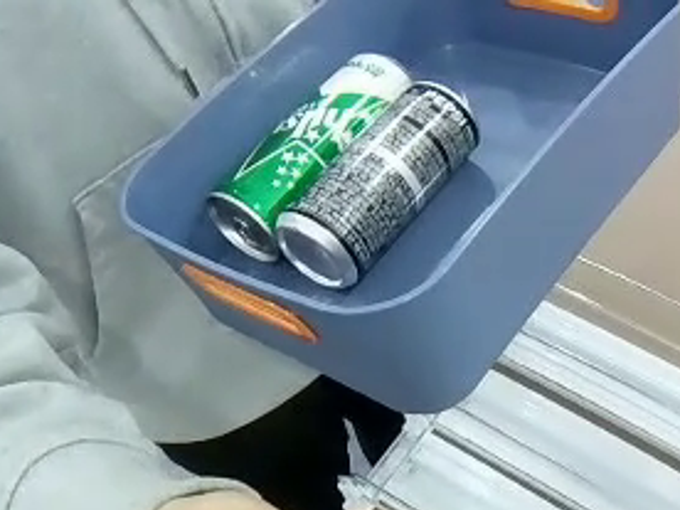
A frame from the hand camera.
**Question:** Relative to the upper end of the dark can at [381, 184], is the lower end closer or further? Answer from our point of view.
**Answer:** closer

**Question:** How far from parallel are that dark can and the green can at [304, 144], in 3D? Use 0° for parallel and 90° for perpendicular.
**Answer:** 4 degrees

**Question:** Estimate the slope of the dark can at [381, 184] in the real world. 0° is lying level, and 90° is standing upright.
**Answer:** 1 degree

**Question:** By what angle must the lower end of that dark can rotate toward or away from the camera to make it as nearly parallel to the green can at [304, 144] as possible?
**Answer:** turn it away from the camera by 4 degrees

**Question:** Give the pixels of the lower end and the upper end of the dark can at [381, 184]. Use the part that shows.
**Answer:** [300, 269] and [464, 102]

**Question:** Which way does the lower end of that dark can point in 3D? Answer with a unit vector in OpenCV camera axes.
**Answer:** x=-0.62, y=0.69, z=-0.38

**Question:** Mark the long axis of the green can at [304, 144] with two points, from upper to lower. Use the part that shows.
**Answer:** [392, 58] and [220, 233]

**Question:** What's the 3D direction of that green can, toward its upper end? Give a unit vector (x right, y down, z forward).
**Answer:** x=0.63, y=-0.72, z=0.31

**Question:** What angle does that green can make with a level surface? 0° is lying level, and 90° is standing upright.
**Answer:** 3 degrees

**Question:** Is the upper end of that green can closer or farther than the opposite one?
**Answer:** farther

